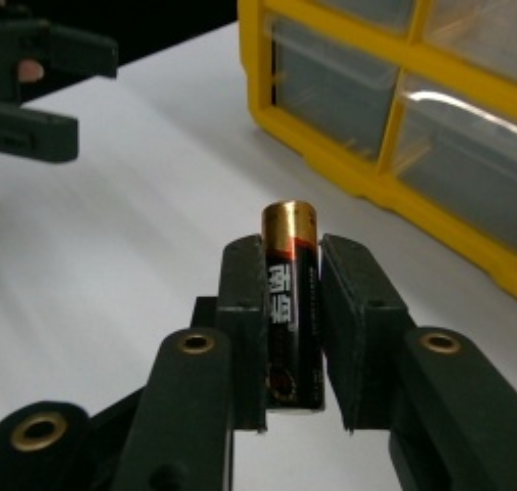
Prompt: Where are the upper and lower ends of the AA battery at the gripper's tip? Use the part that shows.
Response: 288,201 and 297,410

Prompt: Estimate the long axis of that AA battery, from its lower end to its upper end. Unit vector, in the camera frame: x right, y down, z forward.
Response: x=-0.01, y=-0.90, z=0.43

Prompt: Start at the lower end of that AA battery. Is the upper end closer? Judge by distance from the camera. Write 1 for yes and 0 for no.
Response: 0

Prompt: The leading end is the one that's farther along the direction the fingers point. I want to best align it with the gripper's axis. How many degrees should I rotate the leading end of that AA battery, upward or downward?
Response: Turn it 46° down

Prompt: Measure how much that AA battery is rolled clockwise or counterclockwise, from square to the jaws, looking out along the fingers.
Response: 1° CCW

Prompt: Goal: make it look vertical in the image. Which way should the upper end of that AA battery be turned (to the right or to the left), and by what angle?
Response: Turn it 3° right

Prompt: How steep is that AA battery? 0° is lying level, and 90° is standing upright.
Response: 15°

